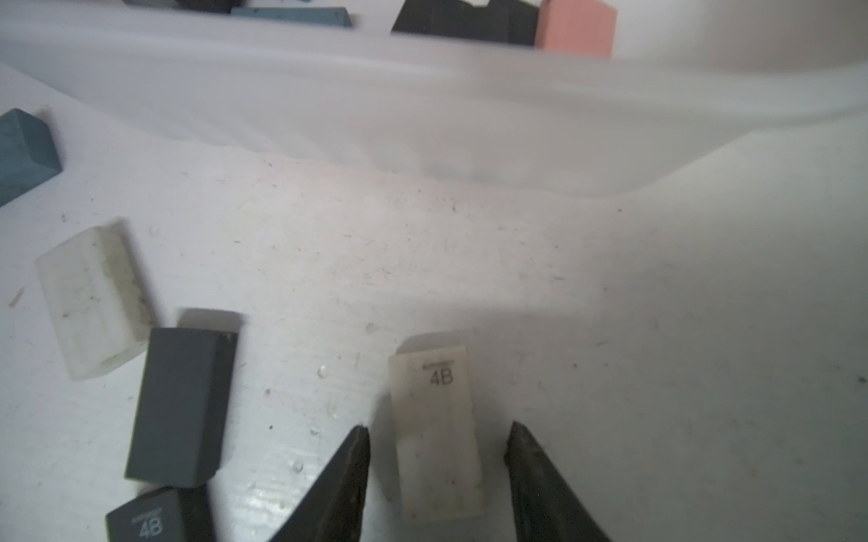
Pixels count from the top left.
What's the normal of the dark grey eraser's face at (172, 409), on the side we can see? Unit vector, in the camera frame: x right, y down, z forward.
(-0.01, -0.14, -0.99)
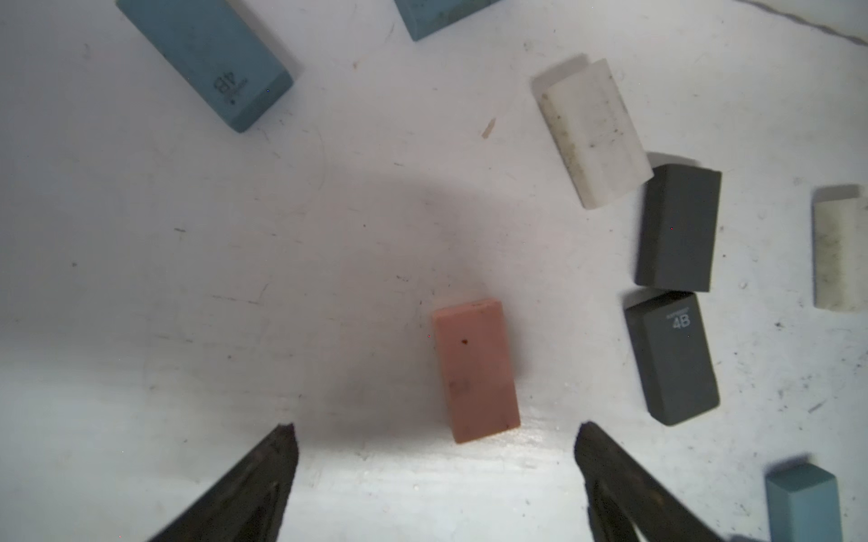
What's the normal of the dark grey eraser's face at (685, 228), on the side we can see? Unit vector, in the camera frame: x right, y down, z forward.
(0.09, 0.08, -0.99)
